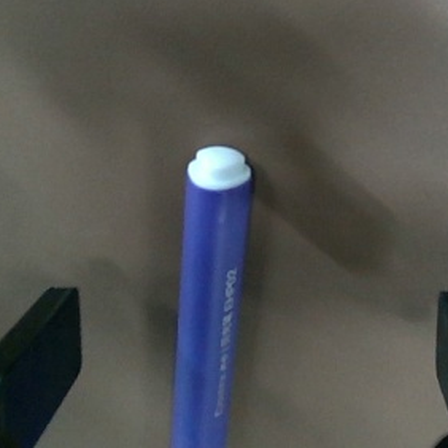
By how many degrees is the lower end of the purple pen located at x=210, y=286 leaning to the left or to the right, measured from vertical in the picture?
5 degrees to the left

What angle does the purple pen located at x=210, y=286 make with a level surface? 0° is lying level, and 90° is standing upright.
1 degree

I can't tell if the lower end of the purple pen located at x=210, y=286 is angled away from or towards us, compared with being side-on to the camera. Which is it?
Away from us

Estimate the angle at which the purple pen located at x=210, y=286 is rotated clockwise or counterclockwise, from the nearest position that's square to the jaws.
8 degrees clockwise

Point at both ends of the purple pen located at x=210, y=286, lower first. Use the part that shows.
x=196, y=447 and x=222, y=146

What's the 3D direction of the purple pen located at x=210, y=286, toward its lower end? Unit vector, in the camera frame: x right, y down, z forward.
[-0.07, 0.84, 0.54]

